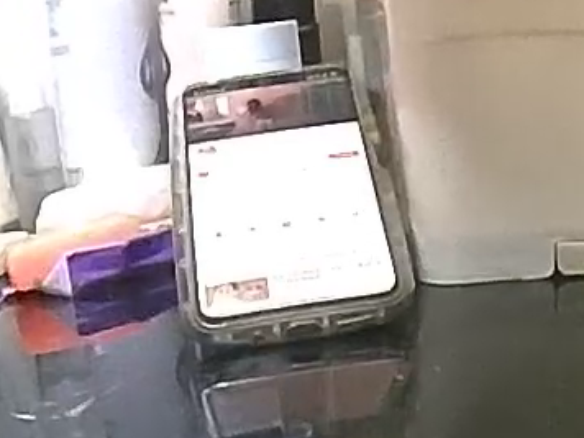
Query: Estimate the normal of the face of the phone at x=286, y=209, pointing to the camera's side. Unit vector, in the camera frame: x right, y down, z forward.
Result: [-0.05, -0.78, -0.63]
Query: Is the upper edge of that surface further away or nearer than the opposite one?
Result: further away
